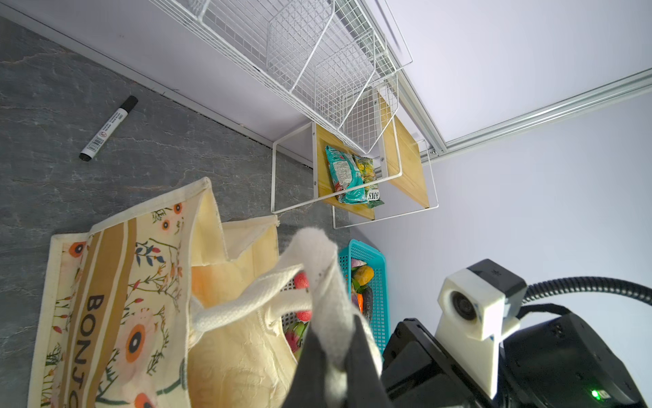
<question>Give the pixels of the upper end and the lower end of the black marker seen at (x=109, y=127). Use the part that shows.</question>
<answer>(x=134, y=96) and (x=82, y=160)</answer>
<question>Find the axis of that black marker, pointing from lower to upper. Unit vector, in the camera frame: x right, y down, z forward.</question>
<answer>[0.11, -0.85, 0.51]</answer>
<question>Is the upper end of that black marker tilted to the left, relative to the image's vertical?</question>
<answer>No</answer>
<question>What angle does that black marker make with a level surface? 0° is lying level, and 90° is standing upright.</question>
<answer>1°</answer>
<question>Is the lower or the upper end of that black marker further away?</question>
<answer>Upper</answer>
